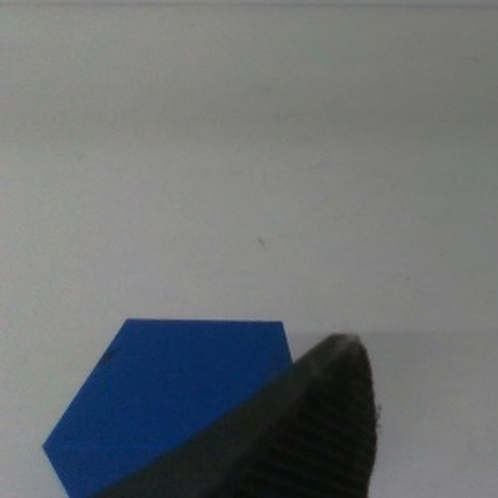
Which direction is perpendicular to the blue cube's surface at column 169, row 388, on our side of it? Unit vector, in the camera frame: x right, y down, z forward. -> x=-0.21, y=-0.79, z=-0.58
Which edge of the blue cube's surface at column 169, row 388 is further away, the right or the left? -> the left edge
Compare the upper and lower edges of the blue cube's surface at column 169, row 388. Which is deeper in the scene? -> the upper edge
